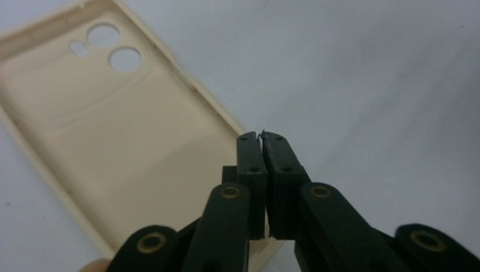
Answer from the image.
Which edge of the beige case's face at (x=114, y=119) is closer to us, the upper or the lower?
lower

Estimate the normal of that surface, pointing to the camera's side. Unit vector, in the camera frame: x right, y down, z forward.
[0.19, -0.35, -0.92]

